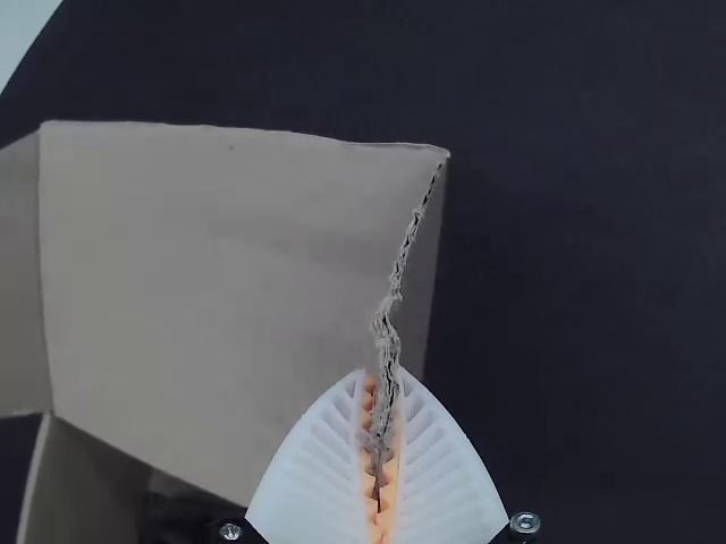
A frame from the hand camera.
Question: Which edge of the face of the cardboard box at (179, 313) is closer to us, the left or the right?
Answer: The right edge.

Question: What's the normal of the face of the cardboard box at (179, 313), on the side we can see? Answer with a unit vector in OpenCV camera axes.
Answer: [-0.36, -0.03, -0.93]

